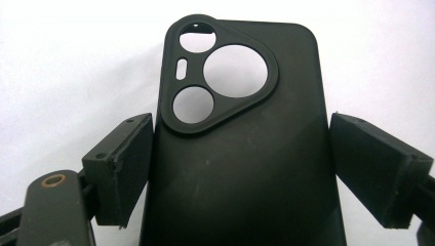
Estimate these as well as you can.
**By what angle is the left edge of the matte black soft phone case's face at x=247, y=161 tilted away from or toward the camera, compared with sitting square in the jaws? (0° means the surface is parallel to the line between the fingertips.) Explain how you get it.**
Normal (right, down, forward): (-0.01, -0.27, -0.96)
Line between the fingertips: (1.00, 0.00, 0.00)
Result: 0 deg.

